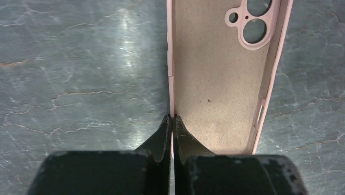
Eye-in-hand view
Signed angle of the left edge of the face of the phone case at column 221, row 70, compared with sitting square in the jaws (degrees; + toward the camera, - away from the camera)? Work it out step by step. Normal (right, down, forward): [0.01, 0.43, -0.90]
Line between the fingertips: [1.00, 0.00, -0.01]
Result: 1
